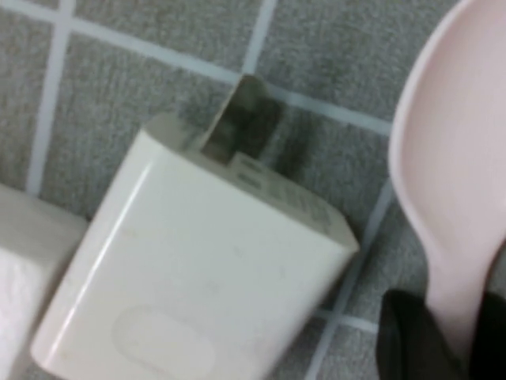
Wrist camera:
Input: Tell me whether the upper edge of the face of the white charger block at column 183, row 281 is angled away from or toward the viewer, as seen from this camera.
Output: toward
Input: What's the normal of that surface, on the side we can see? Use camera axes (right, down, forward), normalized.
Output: x=-0.01, y=0.34, z=-0.94
